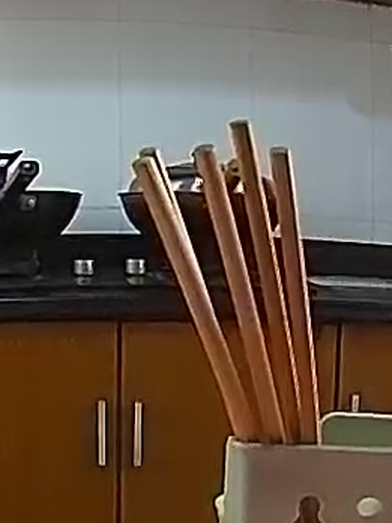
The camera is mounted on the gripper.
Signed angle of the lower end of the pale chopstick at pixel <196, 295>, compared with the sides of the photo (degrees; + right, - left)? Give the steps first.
Ends: lower <248, 441>; upper <141, 152>
Result: 20
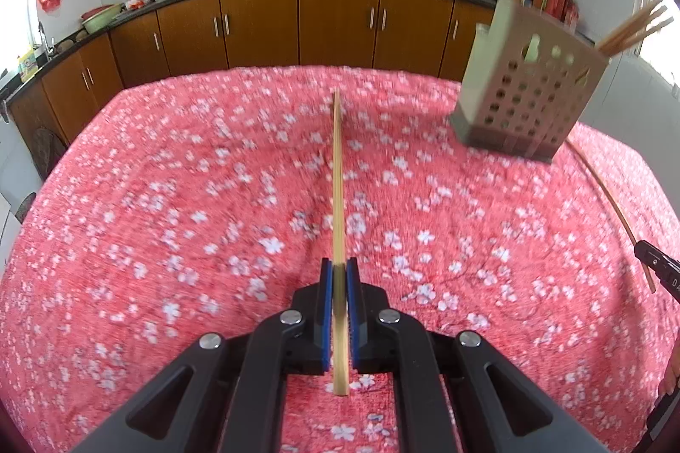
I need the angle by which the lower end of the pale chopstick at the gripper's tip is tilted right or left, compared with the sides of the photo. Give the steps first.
Ends: lower <342, 395>; upper <336, 90>
Result: 1 deg right
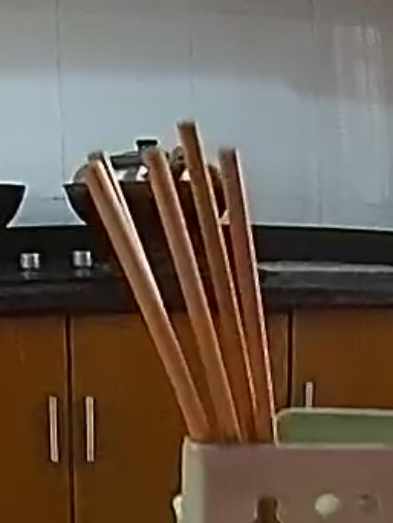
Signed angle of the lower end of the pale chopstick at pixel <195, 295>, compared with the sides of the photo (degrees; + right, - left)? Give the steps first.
Ends: lower <233, 443>; upper <152, 150>
Result: 15
